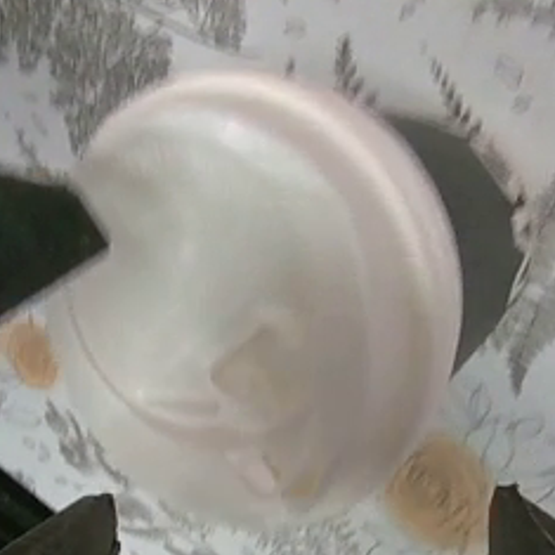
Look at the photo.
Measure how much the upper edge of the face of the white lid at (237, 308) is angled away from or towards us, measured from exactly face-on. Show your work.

Normal (right, down, forward): x=-0.51, y=0.16, z=-0.84
Result: 13° towards

